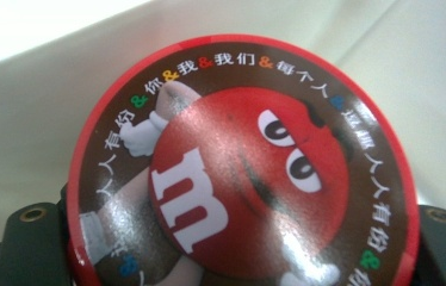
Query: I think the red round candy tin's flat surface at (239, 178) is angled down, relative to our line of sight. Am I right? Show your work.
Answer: Normal (right, down, forward): x=0.10, y=-0.27, z=-0.96
Result: No.
